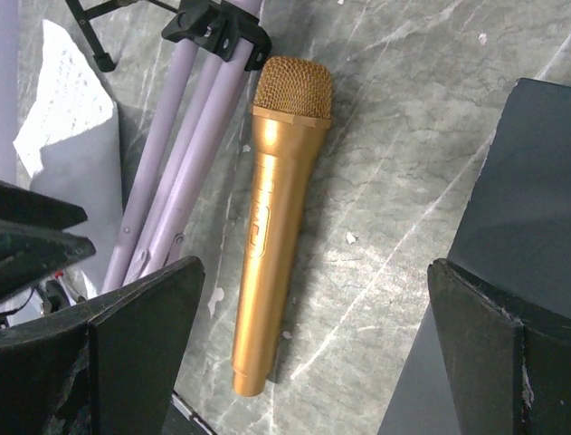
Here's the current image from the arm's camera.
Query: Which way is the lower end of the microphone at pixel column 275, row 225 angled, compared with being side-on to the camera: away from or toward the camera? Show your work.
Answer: Ends: lower column 245, row 396; upper column 304, row 59
Axis, upper to lower (right, down, forward): [-0.17, 0.92, 0.36]
Result: Away from the camera.
